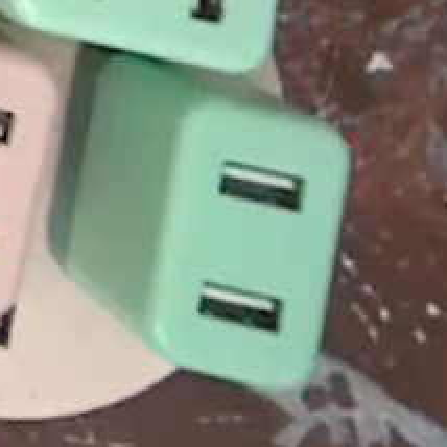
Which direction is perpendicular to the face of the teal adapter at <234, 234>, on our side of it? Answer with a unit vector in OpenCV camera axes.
x=0.40, y=0.27, z=-0.87
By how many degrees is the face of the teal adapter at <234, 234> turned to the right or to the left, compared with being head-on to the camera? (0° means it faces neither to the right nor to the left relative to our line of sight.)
25° to the right
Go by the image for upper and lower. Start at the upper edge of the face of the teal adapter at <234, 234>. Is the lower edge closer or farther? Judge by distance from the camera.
farther
